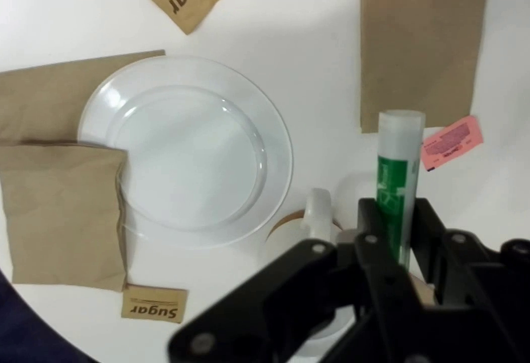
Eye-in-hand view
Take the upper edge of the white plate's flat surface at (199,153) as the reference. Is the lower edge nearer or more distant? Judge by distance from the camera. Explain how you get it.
Normal (right, down, forward): x=-0.06, y=0.38, z=-0.92
Result: more distant

